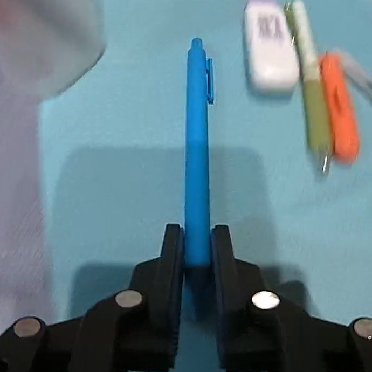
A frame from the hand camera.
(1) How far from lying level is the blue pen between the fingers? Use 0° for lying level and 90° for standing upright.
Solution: 3°
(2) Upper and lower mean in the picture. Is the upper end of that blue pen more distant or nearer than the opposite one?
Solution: More distant
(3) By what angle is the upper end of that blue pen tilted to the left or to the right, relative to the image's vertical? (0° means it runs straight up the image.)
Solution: Right by 1°
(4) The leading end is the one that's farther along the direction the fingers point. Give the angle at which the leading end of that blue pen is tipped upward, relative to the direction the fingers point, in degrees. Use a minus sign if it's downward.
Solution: 42
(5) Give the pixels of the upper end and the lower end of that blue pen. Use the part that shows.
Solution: (199, 38) and (196, 317)
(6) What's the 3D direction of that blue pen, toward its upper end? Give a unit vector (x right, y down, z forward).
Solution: x=0.03, y=-0.89, z=0.46
